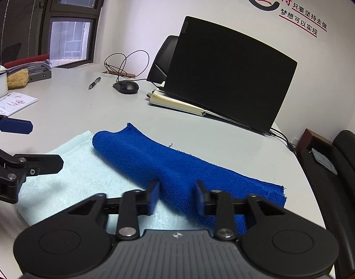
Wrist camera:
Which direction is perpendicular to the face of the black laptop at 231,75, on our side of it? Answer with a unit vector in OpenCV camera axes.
[-0.23, 0.43, -0.88]
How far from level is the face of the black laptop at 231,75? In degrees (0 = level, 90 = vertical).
88°
